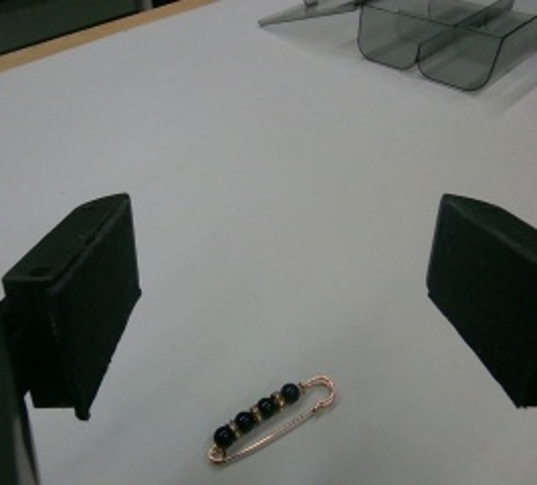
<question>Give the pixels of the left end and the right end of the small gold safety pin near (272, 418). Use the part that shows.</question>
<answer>(207, 455) and (333, 382)</answer>
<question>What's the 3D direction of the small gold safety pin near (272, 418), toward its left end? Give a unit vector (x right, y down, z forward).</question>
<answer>x=-0.85, y=0.35, z=-0.39</answer>
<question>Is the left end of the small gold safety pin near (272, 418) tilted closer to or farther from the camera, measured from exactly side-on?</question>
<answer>Closer to the camera.</answer>
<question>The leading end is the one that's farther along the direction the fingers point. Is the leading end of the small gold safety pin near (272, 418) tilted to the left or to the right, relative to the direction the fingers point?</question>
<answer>To the right.</answer>
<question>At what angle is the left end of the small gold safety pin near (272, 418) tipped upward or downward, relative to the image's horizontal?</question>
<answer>Downward by 30 degrees.</answer>
